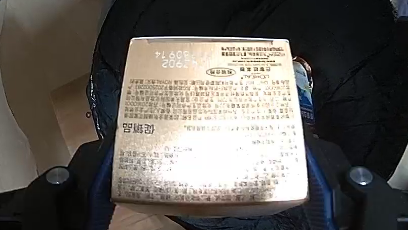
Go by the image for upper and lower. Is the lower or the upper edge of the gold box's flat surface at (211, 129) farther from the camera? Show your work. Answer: Normal (right, down, forward): (0.03, -0.33, -0.94)
Result: upper
